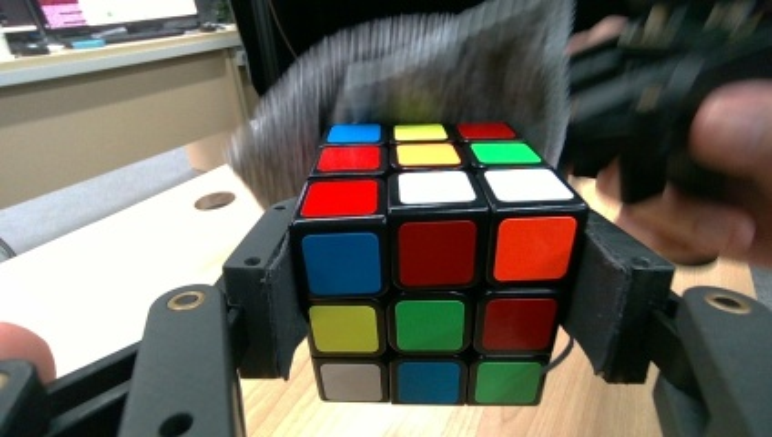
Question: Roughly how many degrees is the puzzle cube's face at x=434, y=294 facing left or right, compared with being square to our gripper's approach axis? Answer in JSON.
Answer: {"direction": "left", "degrees": 3}

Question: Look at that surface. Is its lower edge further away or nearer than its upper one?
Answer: further away

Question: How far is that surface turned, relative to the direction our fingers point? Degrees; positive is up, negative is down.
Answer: -6

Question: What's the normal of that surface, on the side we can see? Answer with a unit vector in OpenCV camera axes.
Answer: (-0.04, 0.40, -0.92)

